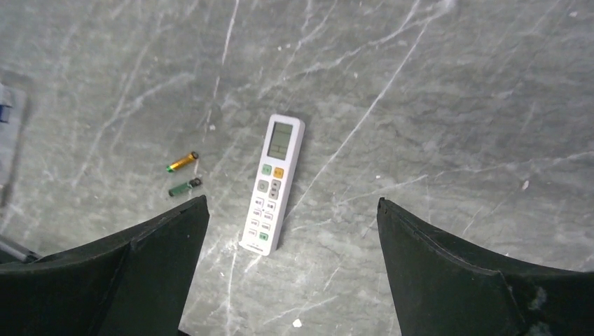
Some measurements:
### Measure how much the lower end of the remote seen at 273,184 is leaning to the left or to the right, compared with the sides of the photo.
13° left

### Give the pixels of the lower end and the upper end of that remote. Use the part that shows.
257,254 and 288,116

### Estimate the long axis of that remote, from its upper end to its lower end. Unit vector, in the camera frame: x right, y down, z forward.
x=-0.22, y=0.97, z=0.04

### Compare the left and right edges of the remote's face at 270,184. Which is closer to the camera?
Right

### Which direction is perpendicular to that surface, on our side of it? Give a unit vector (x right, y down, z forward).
x=-0.34, y=-0.03, z=-0.94

